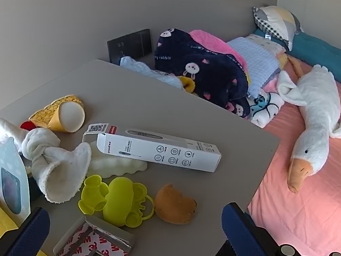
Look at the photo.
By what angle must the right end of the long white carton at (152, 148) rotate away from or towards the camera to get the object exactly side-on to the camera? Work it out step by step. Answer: Ends: right (220, 161); left (84, 135)
Axis, left to right (right, down, forward): (0.97, 0.20, 0.17)
Result: turn it 7° towards the camera
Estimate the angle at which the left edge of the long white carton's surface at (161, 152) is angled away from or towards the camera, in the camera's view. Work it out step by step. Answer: Normal (right, down, forward): (0.10, 0.34, -0.94)
Result: 4° towards the camera
